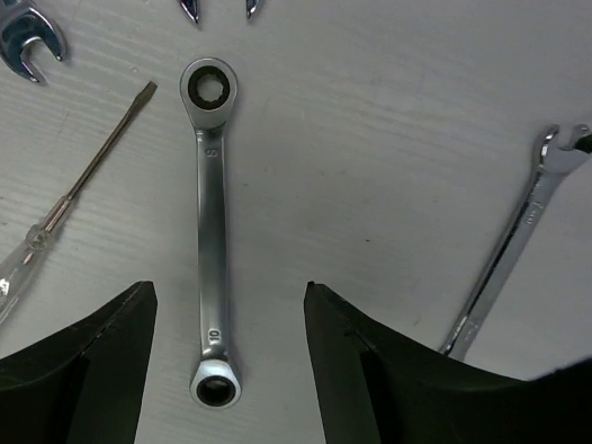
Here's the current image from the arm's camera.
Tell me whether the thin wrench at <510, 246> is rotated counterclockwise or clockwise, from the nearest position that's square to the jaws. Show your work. Ends: upper <576, 121>; lower <450, 357>
Axis, lower to upper (right, down, forward): (0.32, -0.91, -0.27)
Fingers: (-0.09, -0.74, 0.66)
Result: CW.
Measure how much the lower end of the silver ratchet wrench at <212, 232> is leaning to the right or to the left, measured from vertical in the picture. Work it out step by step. Ends: lower <216, 407>; upper <208, 58>
Result: 1° right.
